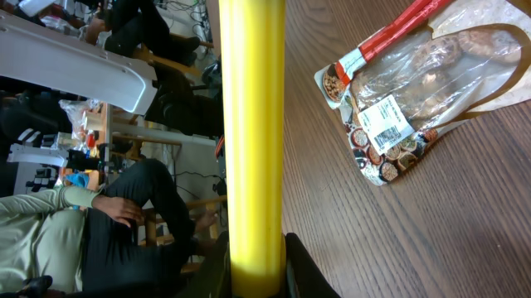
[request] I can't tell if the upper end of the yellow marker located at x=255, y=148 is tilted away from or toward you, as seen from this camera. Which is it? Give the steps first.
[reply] Ends: upper x=252, y=0; lower x=258, y=297
Axis, lower to upper (right, down, forward): (-0.01, -0.98, -0.20)
Result: toward
